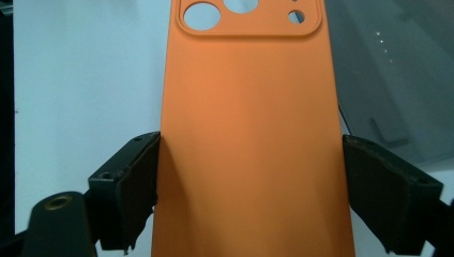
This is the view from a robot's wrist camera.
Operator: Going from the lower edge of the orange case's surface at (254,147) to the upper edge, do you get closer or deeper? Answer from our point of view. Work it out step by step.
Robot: Normal (right, down, forward): x=0.00, y=-0.24, z=-0.97
Result: Deeper.
